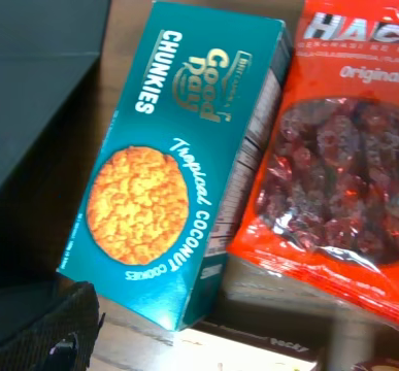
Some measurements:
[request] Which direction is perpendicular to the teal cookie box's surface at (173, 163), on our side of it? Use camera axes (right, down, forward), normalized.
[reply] x=-0.43, y=-0.12, z=-0.90
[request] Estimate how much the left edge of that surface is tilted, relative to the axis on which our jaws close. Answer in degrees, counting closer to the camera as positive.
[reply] -16
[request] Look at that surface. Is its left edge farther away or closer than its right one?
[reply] Farther away.
